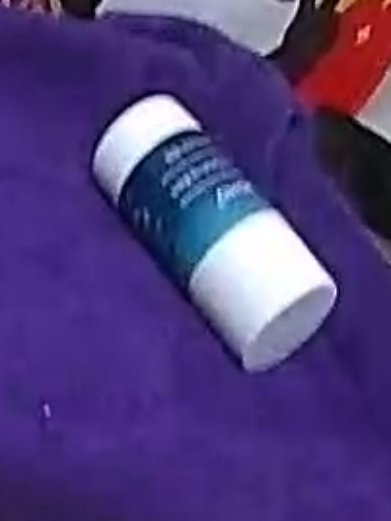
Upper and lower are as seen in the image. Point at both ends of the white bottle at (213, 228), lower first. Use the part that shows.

(302, 347) and (119, 113)

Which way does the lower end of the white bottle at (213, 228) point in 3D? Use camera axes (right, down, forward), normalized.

[0.58, 0.73, -0.36]

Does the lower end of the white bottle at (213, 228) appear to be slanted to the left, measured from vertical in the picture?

no

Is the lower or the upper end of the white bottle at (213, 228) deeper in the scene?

upper

